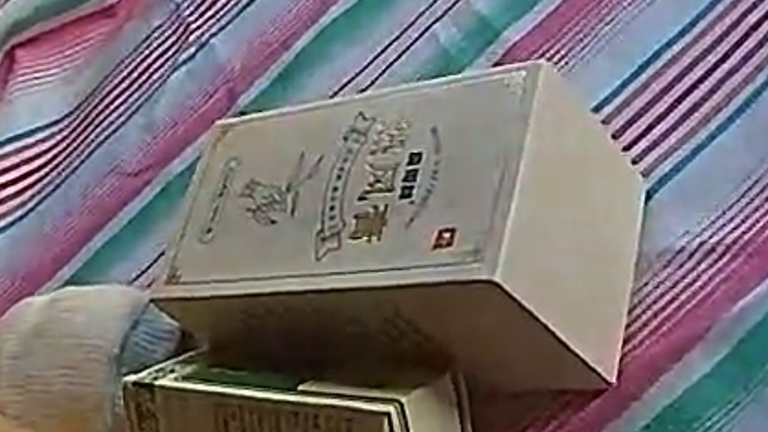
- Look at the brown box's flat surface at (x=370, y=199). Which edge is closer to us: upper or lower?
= the lower edge
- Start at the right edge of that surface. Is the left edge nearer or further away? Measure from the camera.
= further away
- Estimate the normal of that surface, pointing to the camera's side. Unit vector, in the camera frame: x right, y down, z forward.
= (-0.57, -0.48, -0.67)
